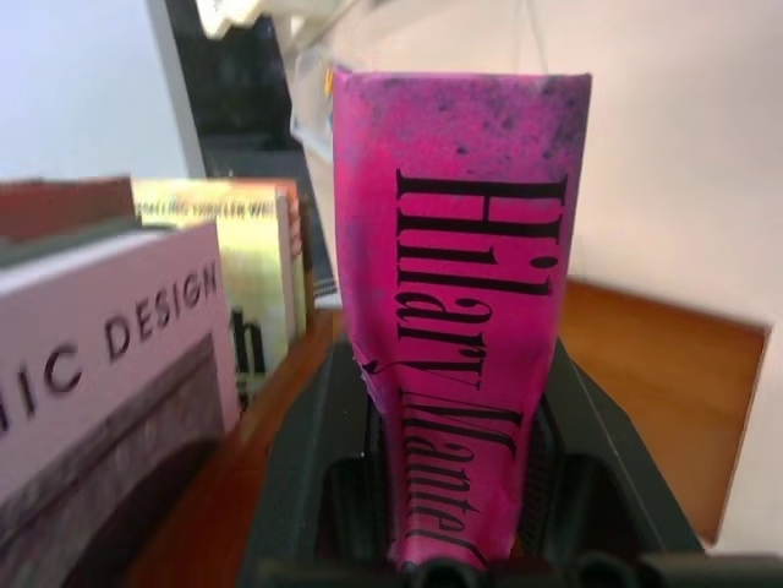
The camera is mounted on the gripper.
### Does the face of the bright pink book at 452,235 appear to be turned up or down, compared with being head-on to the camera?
down

